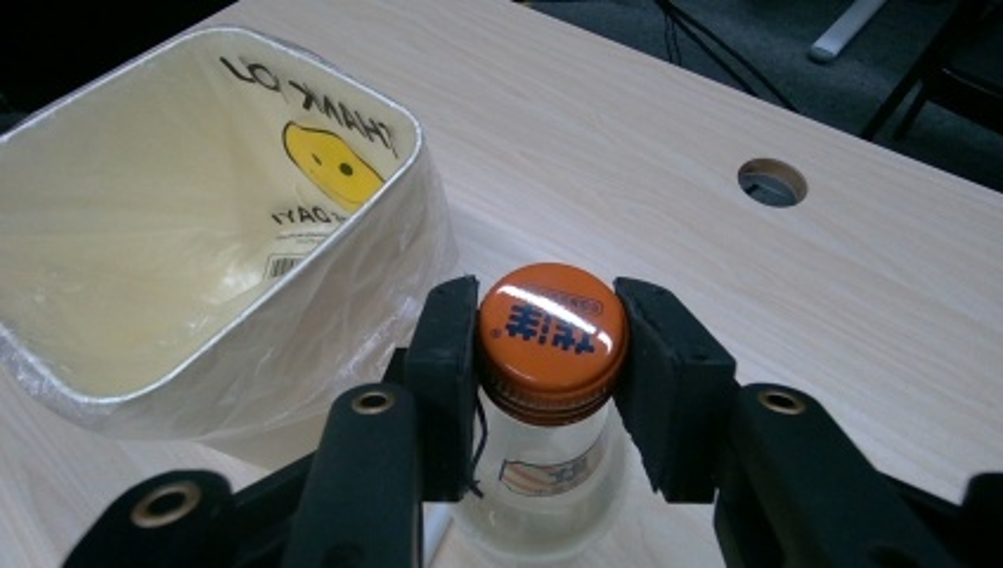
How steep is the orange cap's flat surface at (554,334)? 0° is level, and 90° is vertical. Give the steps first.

Normal (right, down, forward): [0.01, -0.63, -0.77]
Up: [-0.03, -0.53, -0.85]
Result: 8 degrees.

